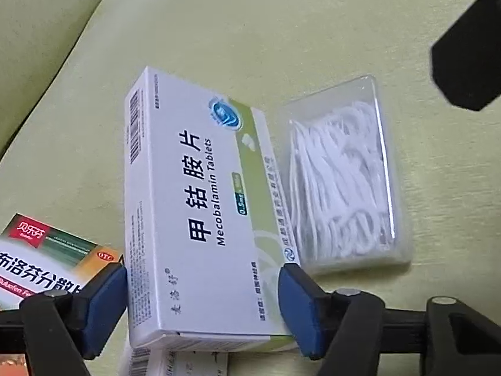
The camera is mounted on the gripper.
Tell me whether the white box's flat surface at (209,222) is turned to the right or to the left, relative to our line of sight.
Right
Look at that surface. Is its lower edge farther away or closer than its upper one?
Closer
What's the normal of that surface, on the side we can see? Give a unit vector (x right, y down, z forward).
[0.62, -0.50, -0.60]
